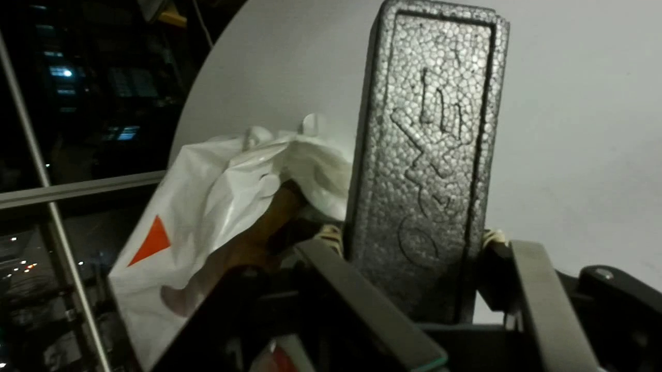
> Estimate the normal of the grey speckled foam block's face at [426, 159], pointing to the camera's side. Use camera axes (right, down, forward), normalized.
(0.02, 0.05, -1.00)
